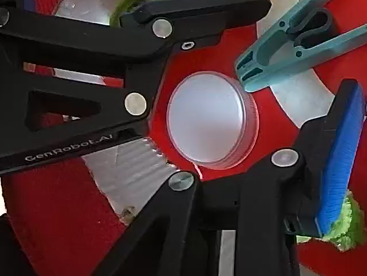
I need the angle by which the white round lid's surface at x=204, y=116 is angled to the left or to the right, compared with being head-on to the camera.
32 deg left
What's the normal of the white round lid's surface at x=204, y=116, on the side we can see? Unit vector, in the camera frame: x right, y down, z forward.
x=-0.58, y=-0.06, z=-0.81
